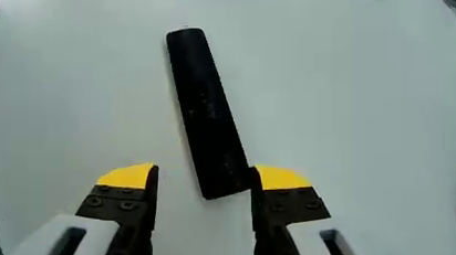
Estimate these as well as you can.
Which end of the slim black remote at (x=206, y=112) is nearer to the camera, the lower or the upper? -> the lower end
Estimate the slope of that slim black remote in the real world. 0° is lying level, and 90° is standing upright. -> 0 degrees
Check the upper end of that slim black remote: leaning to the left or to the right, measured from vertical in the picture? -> to the left
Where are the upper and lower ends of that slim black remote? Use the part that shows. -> (x=185, y=29) and (x=227, y=195)
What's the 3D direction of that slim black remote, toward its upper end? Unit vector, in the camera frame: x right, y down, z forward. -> (-0.26, -0.93, 0.27)
